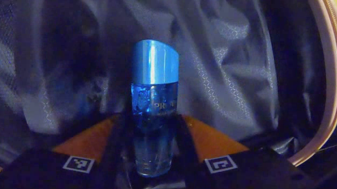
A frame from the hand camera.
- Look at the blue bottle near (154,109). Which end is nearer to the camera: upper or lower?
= upper
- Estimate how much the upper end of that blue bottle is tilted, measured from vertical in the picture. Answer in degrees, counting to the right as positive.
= 3
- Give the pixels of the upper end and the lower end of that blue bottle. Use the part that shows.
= (157,40) and (150,177)
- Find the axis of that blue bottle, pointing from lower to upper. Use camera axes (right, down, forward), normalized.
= (0.05, -0.96, -0.27)
